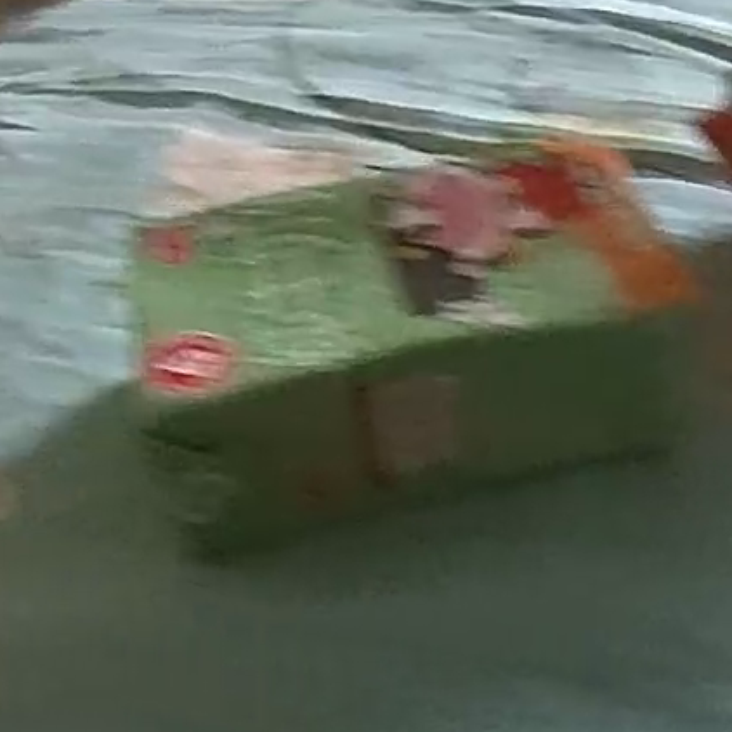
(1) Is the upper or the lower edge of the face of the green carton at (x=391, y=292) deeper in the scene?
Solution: the upper edge
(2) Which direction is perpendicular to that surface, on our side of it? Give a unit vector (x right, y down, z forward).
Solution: x=-0.09, y=-0.71, z=-0.69
